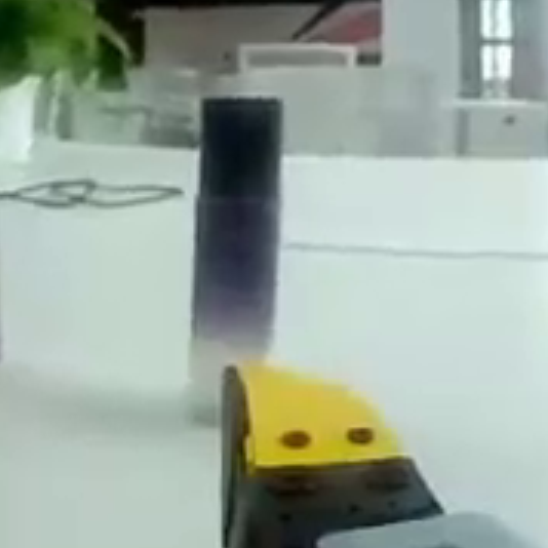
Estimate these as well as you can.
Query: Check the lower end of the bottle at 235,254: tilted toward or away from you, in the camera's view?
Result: away from me
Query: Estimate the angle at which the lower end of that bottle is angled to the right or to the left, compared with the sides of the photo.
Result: to the left by 6 degrees
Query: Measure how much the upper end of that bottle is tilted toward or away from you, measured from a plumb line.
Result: toward me by 1 degree
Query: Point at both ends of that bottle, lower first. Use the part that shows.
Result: 217,412 and 248,95
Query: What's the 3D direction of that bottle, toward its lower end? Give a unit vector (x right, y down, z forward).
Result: x=-0.09, y=0.95, z=0.31
